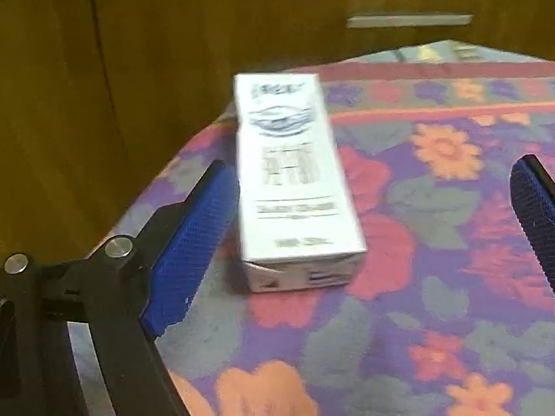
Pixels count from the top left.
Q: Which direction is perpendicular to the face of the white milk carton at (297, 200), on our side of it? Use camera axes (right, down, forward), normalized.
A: x=0.02, y=-0.59, z=-0.81
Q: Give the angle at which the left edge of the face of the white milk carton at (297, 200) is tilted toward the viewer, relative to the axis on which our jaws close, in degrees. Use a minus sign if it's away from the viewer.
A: 10
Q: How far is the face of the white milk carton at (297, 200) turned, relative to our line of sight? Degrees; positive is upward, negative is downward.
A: 37
